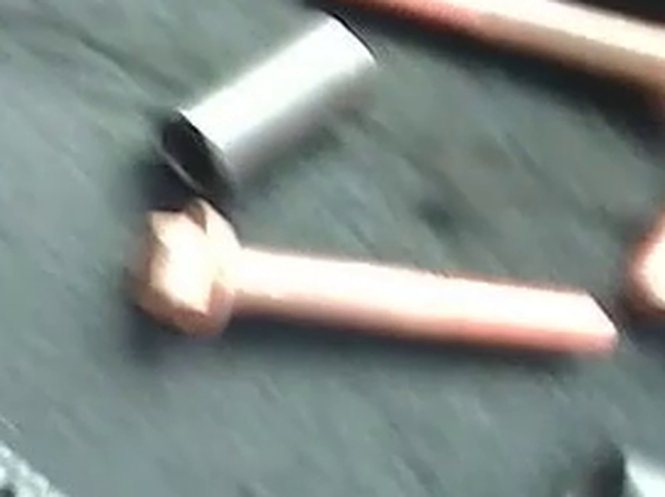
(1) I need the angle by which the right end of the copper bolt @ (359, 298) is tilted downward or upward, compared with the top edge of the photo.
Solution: down by 7°
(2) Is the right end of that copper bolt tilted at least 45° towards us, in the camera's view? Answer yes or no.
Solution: no
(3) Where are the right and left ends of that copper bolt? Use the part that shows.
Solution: (615, 331) and (138, 270)
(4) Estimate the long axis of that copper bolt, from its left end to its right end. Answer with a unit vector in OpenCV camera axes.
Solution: (0.88, 0.11, 0.47)
